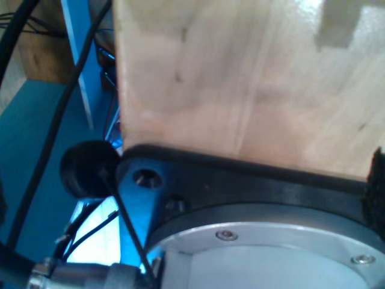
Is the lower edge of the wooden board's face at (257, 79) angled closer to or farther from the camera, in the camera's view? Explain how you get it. Normal (right, down, forward): [-0.13, 0.70, -0.71]
Result: Farther.
